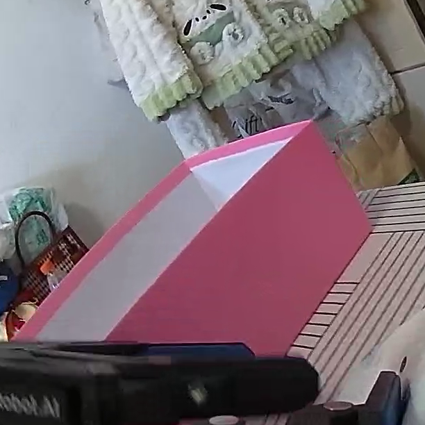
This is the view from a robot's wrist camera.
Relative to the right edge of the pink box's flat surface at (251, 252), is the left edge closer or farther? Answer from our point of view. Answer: Closer.
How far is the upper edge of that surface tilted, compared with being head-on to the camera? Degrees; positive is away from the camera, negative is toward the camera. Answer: 3
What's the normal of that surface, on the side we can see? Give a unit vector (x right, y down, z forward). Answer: [0.54, -0.09, -0.83]
